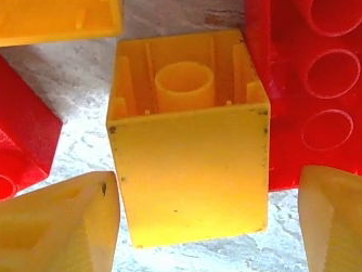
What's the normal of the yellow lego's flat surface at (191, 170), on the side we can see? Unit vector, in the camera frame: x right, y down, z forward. x=0.07, y=0.65, z=-0.75
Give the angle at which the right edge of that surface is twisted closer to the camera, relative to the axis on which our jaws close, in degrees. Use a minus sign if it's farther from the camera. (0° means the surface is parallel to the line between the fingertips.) -6
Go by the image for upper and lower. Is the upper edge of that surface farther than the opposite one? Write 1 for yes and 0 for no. 0
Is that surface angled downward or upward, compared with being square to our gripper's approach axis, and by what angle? Downward by 2 degrees.
